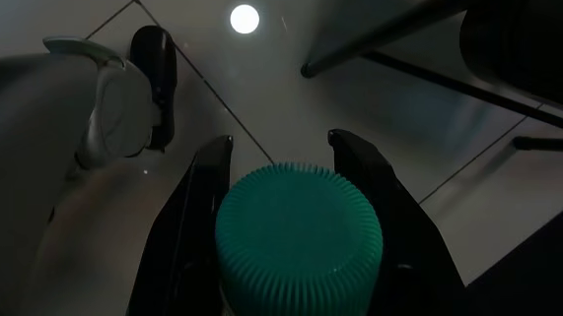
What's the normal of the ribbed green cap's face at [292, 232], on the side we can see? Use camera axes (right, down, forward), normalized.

[-0.01, -0.66, -0.75]

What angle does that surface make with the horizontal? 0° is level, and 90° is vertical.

58 degrees

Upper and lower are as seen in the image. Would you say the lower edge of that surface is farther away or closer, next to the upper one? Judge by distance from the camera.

closer

